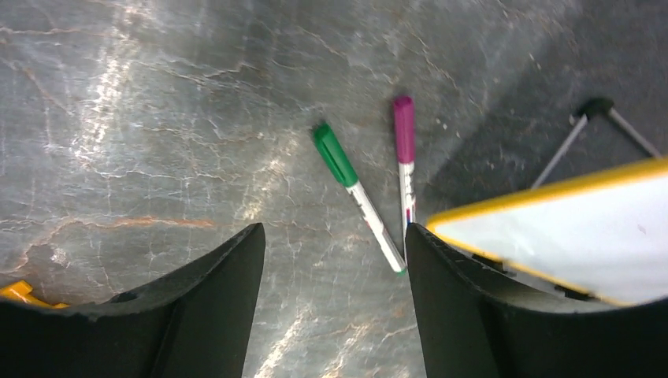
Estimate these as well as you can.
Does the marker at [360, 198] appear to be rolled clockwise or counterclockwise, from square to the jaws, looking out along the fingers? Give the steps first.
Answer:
Ends: upper [316, 126]; lower [404, 272]
Axis, lower to upper (right, down, forward): [-0.45, -0.68, -0.58]
Fingers: [0.01, -0.77, 0.64]
Result: Counterclockwise
